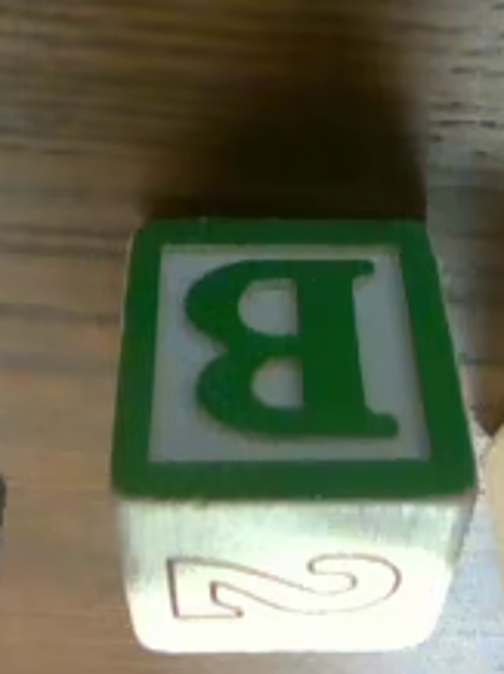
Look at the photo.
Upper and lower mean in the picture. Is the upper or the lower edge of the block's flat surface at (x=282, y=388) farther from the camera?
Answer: upper
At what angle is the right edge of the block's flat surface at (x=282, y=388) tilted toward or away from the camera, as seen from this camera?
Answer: 3 degrees away
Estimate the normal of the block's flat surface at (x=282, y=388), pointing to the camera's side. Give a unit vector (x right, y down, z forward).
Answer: x=0.02, y=-0.54, z=-0.84
